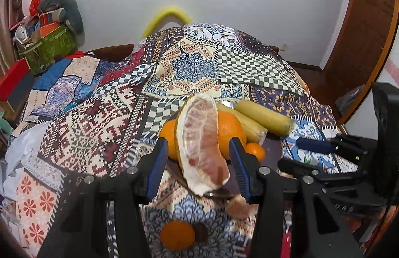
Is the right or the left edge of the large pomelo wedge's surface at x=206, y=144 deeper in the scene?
Right

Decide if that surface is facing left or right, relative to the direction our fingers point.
Right

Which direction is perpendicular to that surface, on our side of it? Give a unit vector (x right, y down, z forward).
x=0.45, y=-0.11, z=-0.88

